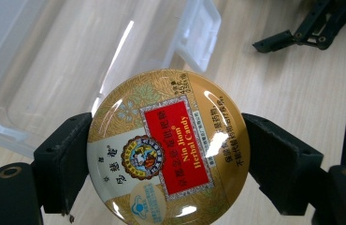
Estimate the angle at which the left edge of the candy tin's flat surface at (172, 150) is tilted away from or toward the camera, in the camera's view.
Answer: 7 degrees toward
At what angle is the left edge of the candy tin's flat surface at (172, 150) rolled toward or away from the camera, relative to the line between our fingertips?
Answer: 0 degrees
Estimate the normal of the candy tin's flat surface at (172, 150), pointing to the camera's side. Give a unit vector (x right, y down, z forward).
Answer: [0.12, -0.05, -0.99]
